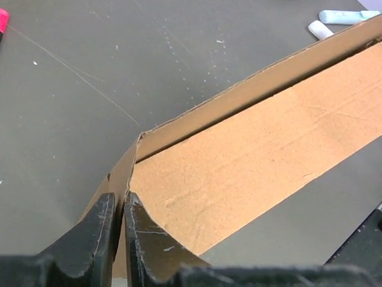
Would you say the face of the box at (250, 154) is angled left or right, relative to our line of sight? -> right
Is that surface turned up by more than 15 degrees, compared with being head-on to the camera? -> yes
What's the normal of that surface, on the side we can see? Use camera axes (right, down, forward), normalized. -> (0.39, -0.39, -0.84)
